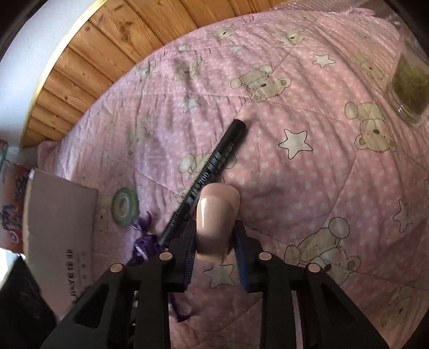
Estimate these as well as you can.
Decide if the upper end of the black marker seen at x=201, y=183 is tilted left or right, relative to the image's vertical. Right
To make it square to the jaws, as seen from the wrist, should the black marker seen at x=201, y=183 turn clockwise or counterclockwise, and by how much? Turn it 34° counterclockwise
